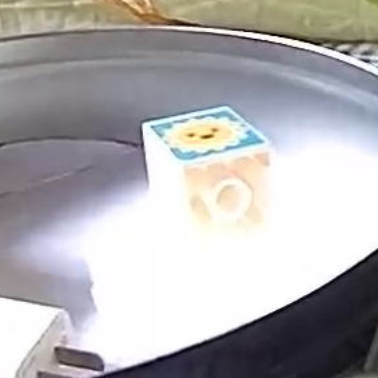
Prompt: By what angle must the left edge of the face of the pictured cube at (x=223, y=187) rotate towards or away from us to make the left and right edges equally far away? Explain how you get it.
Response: Normal (right, down, forward): [0.26, 0.36, -0.89]
Result: Turn it away from us by 19 degrees

